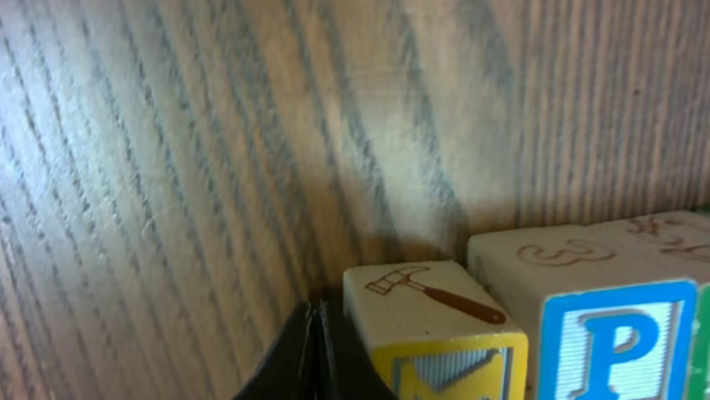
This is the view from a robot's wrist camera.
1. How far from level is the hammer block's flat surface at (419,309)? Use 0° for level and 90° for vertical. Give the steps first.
Normal (right, down, forward): [-0.02, -0.94, -0.33]
Up: [0.17, 0.28, -0.94]
Result: 88 degrees
